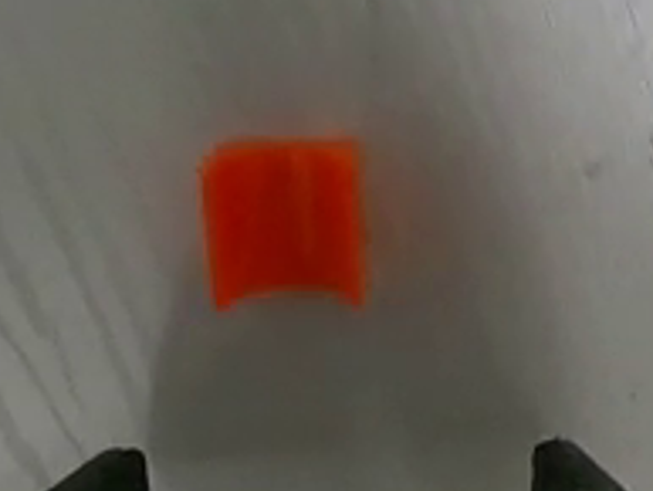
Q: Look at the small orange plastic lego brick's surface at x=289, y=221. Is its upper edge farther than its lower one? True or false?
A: False.
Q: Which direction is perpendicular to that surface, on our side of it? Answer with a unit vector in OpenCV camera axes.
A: (0.01, 0.22, -0.97)
